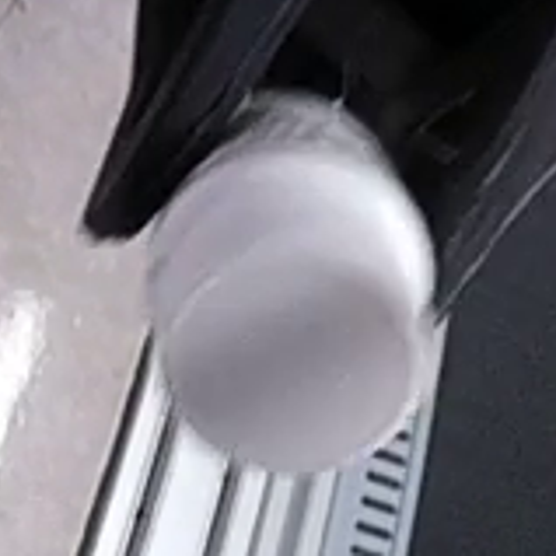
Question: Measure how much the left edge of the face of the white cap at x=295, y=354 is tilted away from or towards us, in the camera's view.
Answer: 3 deg towards

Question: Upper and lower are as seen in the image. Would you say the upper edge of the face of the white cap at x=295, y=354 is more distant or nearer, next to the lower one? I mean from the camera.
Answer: nearer

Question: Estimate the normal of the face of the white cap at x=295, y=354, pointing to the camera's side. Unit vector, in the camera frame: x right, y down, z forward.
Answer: x=0.04, y=0.33, z=-0.94

